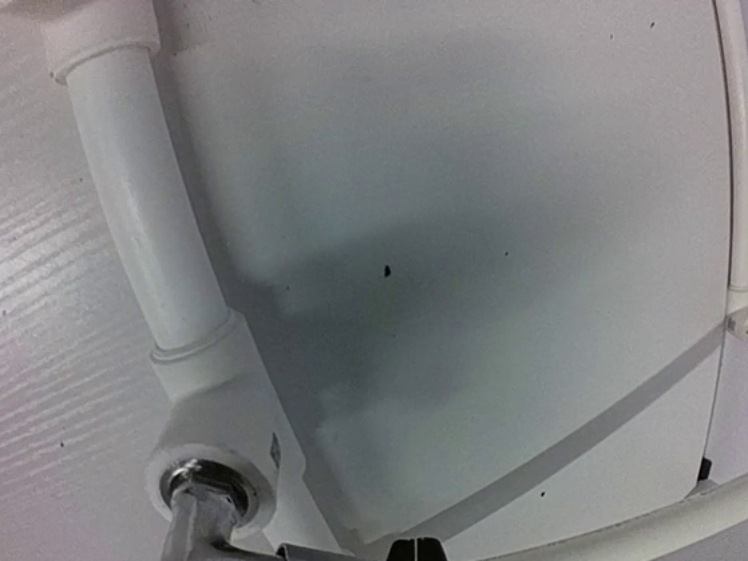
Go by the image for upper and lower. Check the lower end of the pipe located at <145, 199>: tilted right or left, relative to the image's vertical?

right

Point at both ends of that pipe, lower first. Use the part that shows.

<199, 341> and <105, 52>

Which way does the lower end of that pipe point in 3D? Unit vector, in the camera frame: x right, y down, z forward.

[0.25, 0.91, 0.32]

